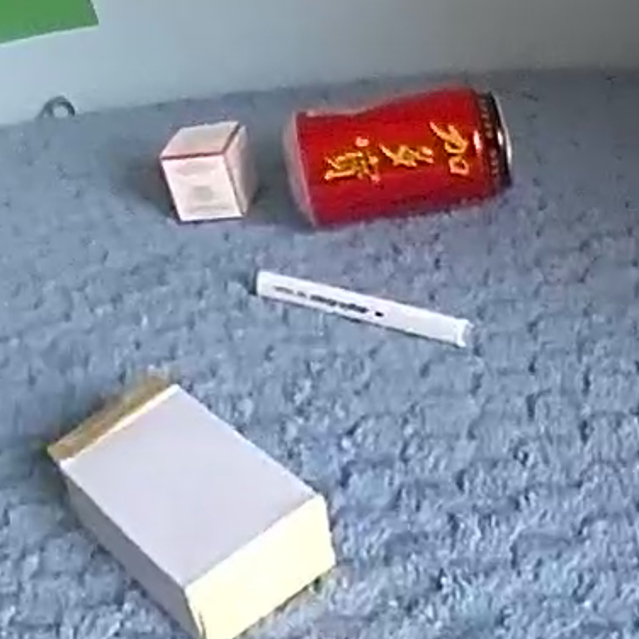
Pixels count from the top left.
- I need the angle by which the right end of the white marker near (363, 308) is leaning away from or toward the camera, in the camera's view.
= Toward the camera by 31 deg.
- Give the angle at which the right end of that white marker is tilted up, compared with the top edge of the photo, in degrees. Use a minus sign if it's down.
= -14
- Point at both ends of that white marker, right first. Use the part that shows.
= (471, 336) and (255, 282)
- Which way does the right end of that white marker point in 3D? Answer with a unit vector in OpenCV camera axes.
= [0.81, 0.21, -0.55]
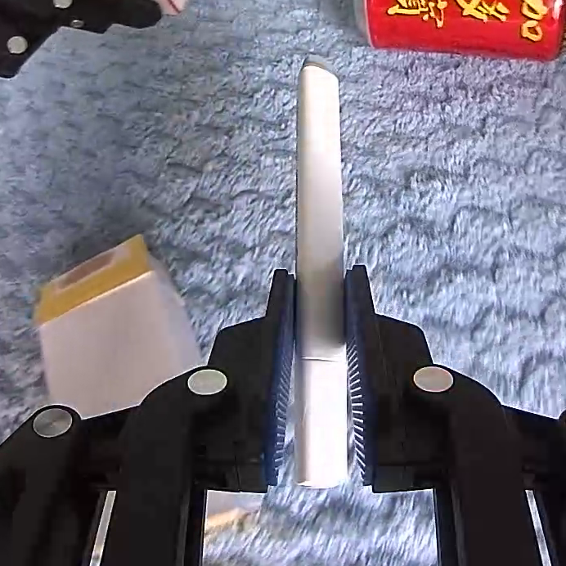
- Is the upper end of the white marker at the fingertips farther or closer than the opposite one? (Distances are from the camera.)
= Farther.
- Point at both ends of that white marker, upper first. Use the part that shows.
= (317, 58) and (322, 487)
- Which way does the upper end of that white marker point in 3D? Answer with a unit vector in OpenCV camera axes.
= [0.02, -0.97, 0.24]
